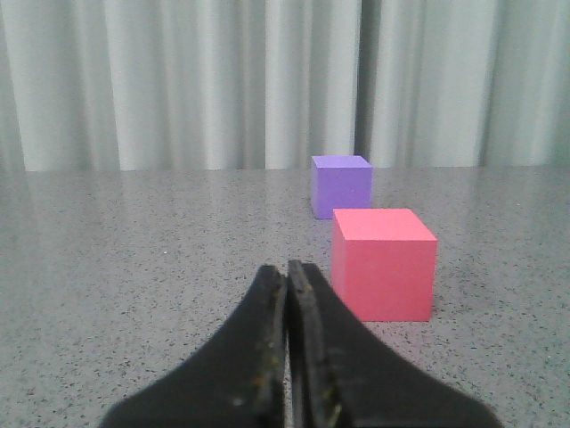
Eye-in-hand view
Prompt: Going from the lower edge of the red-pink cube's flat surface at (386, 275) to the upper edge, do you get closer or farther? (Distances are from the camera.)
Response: closer

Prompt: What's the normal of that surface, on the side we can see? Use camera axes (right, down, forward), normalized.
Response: x=-0.01, y=0.38, z=-0.92

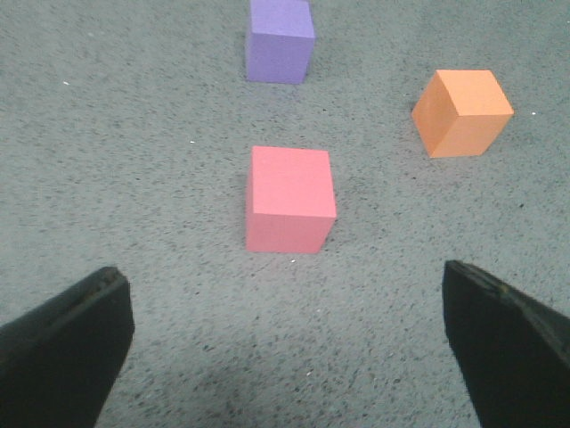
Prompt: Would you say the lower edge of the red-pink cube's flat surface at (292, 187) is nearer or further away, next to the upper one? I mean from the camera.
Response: nearer

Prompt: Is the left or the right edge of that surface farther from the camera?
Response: right

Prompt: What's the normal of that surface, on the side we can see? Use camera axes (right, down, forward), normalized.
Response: x=0.16, y=-0.51, z=-0.84

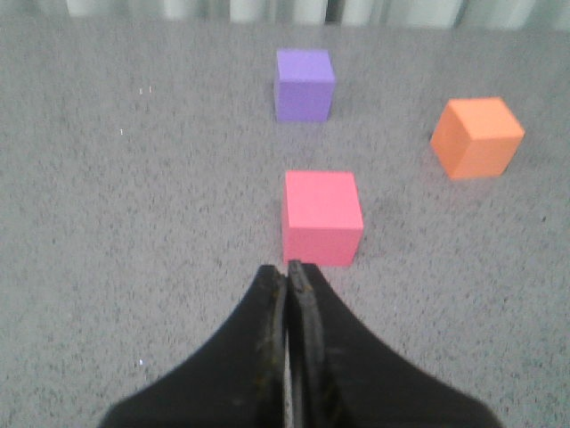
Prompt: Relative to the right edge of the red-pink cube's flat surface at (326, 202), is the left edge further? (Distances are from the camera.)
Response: nope

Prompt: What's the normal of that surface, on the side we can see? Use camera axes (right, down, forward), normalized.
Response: x=0.08, y=-0.62, z=-0.78

